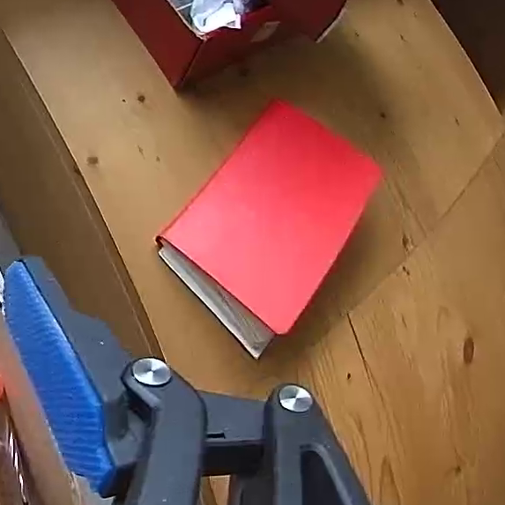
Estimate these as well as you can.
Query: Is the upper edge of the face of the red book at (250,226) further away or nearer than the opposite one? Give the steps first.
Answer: Normal (right, down, forward): [0.24, -0.44, -0.86]
Result: Further away.
